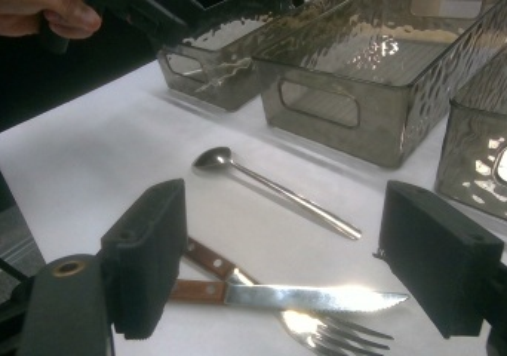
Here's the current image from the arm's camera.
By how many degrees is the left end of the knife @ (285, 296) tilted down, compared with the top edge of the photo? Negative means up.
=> -3
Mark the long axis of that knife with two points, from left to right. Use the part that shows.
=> (171, 290) and (407, 303)
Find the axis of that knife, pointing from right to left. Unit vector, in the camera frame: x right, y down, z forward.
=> [-0.99, -0.01, 0.14]
